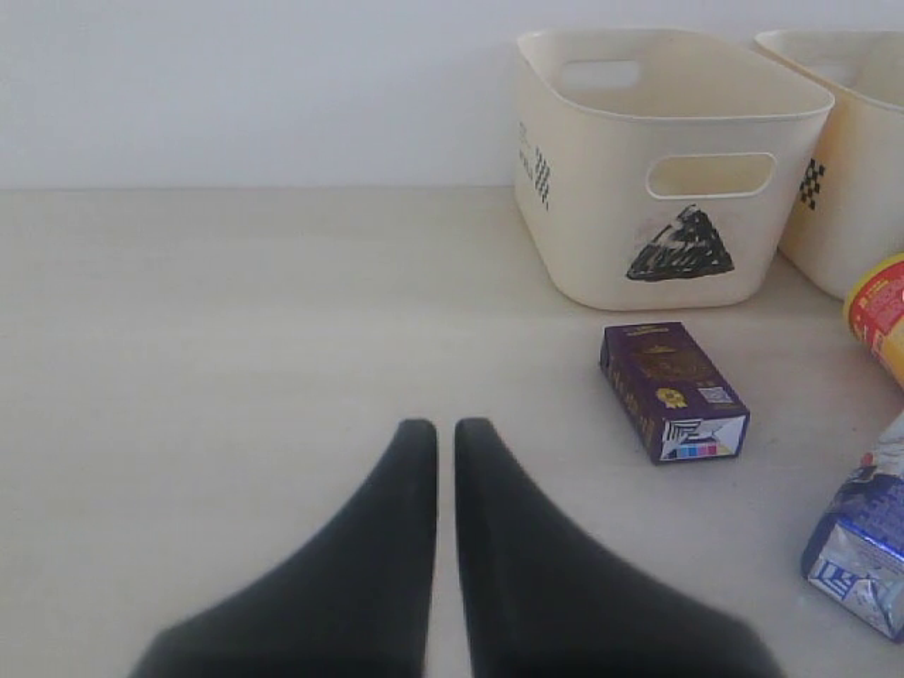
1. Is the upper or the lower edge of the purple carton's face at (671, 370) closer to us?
Lower.
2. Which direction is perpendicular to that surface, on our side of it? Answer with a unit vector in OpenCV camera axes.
x=-0.03, y=-0.85, z=-0.53
